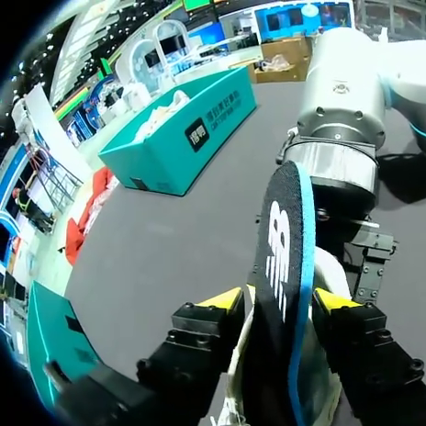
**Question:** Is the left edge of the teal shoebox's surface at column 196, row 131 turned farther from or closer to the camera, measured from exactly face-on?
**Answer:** closer

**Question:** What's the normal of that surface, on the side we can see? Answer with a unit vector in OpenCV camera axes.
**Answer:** [0.76, 0.17, -0.62]

